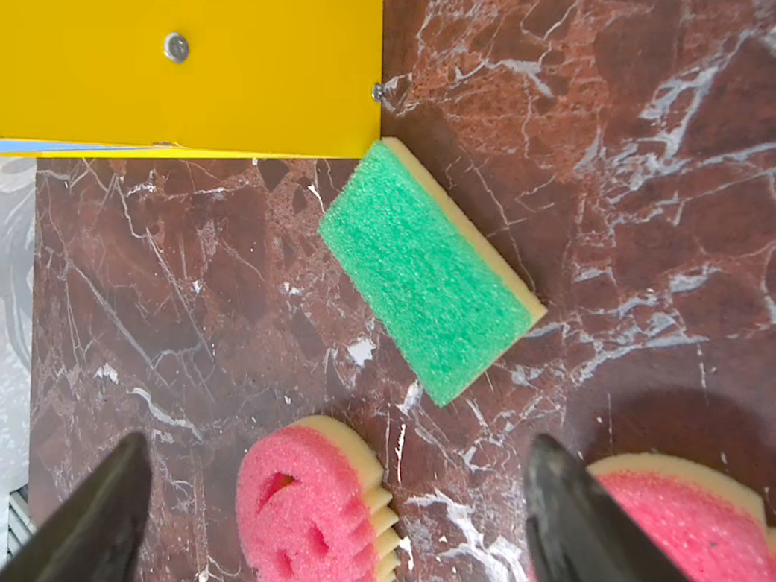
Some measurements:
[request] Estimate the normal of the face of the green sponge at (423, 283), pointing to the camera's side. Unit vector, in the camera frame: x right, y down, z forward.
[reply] (-0.58, 0.17, -0.80)
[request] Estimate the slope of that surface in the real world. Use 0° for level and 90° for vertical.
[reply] 1°
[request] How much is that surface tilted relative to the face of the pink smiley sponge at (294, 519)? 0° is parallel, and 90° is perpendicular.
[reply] 1°
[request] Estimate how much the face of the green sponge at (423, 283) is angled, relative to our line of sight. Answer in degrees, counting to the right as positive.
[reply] -32
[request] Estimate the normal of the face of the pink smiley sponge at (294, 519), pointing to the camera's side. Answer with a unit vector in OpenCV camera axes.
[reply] (-0.56, 0.15, -0.81)
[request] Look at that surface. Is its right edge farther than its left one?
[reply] No
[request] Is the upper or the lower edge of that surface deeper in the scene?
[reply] Lower
